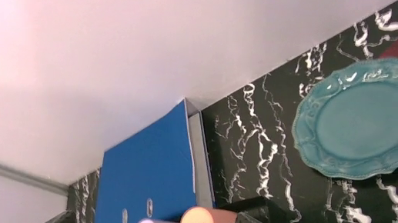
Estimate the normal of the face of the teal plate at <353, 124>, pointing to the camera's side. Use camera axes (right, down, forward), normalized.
x=-0.57, y=-0.47, z=-0.67
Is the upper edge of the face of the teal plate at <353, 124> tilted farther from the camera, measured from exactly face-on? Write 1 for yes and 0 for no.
1
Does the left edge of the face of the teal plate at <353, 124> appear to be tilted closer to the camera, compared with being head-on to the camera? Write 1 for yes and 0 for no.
0
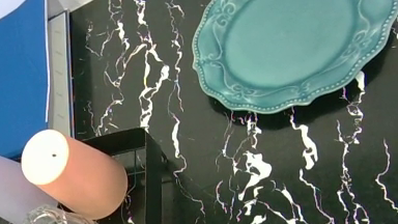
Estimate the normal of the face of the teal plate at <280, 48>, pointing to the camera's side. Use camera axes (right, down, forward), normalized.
x=-0.27, y=-0.49, z=-0.83
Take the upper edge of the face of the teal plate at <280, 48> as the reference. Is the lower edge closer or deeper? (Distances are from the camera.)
closer
